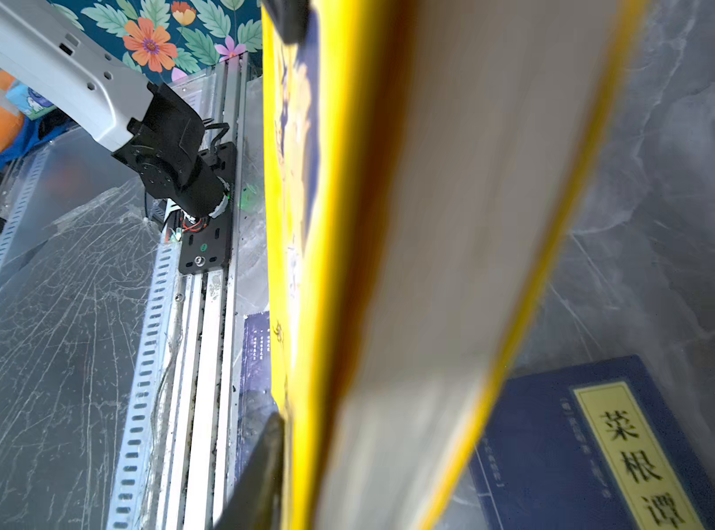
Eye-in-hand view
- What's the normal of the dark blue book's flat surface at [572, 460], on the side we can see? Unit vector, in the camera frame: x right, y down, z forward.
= [-0.25, -0.35, -0.90]
